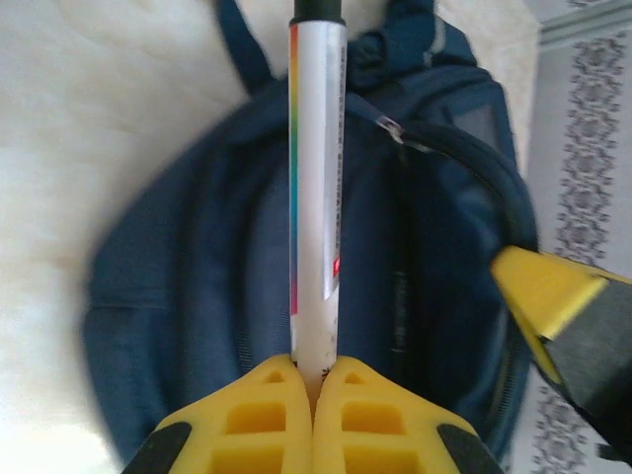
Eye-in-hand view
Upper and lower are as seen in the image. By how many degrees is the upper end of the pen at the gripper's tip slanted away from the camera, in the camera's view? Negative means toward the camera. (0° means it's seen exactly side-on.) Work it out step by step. Ends: upper (318, 0); lower (312, 406)
Axis, lower to upper (right, down, forward): [0.01, -0.97, -0.24]
Result: -13
